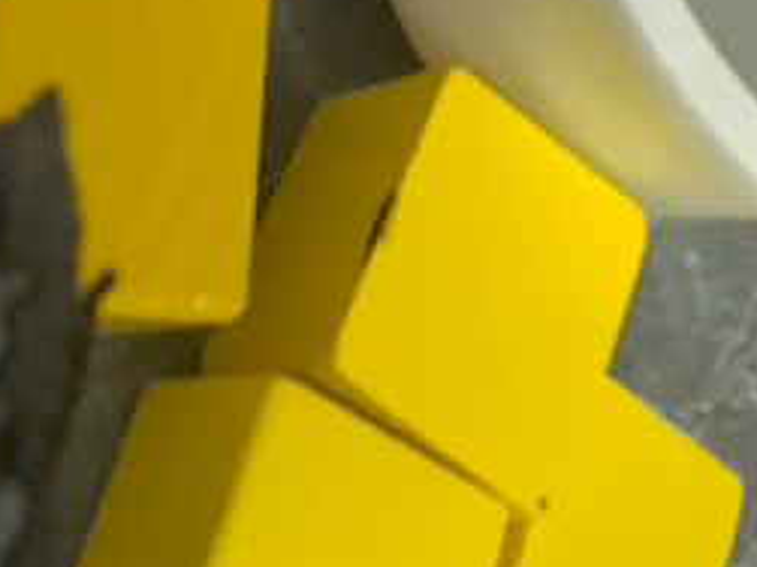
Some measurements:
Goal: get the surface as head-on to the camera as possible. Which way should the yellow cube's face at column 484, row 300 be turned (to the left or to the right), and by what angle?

Turn it to the left by 33°.

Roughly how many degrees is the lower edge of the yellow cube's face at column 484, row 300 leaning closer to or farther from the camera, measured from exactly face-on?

Closer to the camera by 1°.

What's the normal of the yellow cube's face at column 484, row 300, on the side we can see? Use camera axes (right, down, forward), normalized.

[0.51, -0.01, -0.86]

